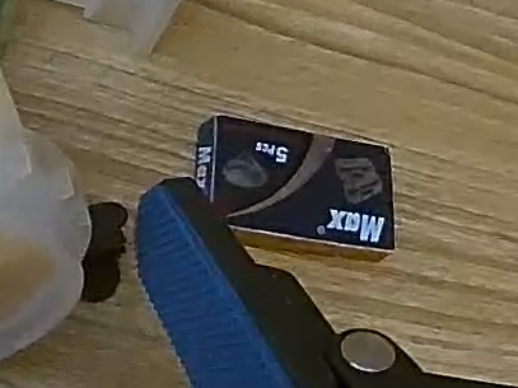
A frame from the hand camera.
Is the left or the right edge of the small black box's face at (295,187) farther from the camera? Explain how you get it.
Normal (right, down, forward): [0.41, -0.37, -0.84]
Result: right

